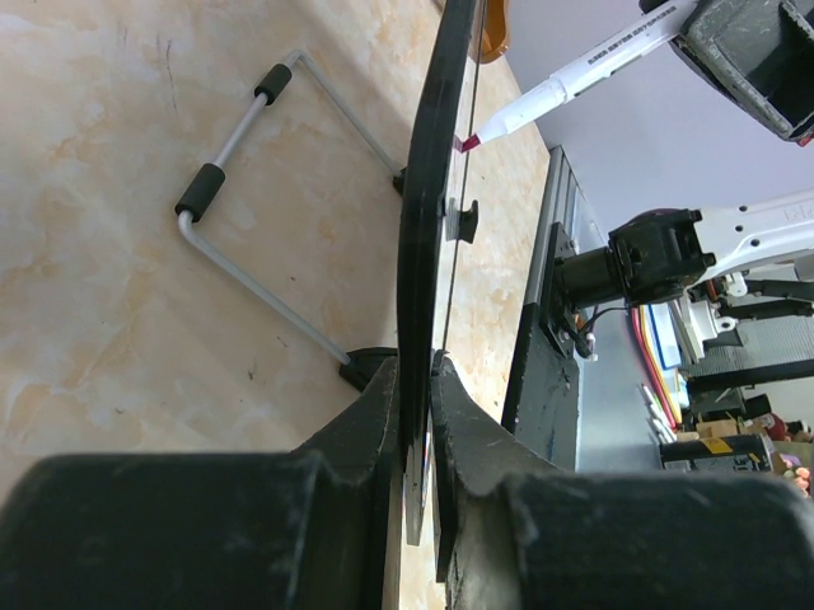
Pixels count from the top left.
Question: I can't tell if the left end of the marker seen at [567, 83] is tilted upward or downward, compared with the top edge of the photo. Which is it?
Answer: Down.

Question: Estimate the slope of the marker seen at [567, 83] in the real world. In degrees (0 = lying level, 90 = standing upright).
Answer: 56 degrees.

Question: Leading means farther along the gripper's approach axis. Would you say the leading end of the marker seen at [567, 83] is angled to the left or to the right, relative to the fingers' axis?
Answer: Right.

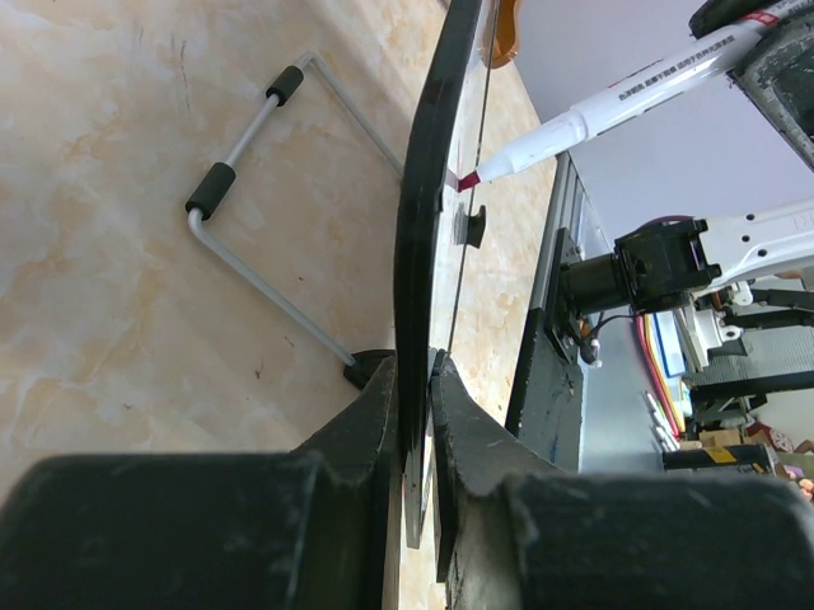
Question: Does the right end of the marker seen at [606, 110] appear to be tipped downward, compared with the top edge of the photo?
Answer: Nope.

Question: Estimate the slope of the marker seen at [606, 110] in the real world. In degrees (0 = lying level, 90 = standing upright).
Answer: 70 degrees.

